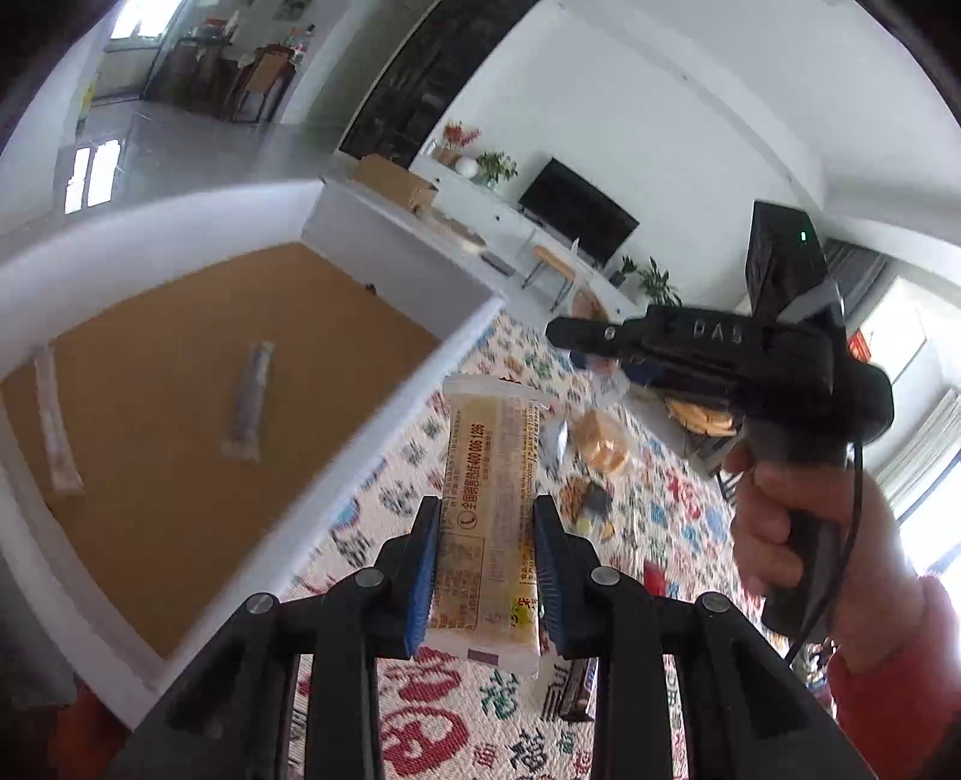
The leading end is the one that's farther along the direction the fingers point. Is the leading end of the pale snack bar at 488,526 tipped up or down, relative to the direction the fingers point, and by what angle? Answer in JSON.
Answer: {"direction": "up", "degrees": 42}
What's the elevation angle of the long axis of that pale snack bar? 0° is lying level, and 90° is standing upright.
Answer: 14 deg.
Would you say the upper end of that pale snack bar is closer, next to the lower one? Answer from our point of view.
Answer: No.
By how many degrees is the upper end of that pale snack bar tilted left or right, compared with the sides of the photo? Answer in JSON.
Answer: {"direction": "right", "degrees": 4}
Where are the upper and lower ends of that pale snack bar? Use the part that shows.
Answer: 497,376 and 478,673
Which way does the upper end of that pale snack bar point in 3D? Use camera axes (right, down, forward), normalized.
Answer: (0.07, -0.80, 0.59)
